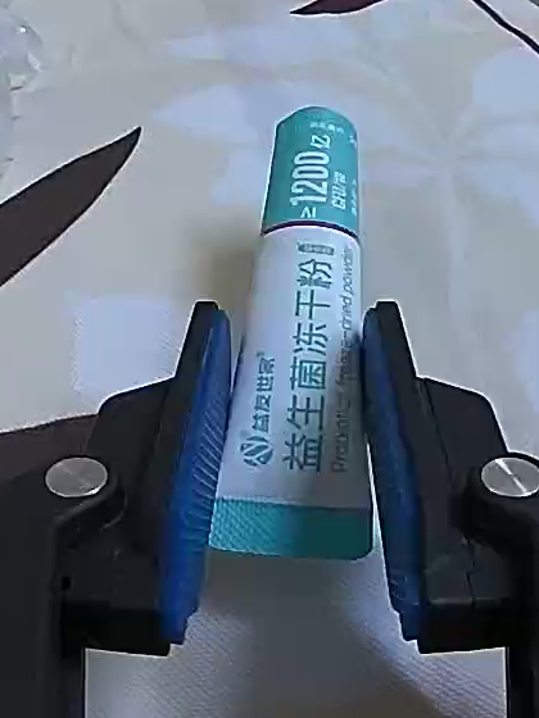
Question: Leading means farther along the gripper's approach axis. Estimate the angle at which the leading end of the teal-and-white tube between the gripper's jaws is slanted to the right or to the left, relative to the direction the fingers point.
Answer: Right by 4 deg.

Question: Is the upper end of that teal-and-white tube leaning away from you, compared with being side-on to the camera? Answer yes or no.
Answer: Yes.

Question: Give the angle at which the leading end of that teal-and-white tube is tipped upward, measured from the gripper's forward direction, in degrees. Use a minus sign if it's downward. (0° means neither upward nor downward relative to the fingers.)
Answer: 28

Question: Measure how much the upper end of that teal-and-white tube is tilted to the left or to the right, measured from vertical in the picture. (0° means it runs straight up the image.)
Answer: Right by 4 deg.

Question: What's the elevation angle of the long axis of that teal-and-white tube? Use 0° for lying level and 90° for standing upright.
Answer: 10 deg.

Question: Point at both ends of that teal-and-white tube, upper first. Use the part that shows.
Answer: (318, 108) and (285, 555)

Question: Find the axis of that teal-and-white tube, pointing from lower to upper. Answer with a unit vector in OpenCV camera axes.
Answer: [0.09, -0.86, 0.51]

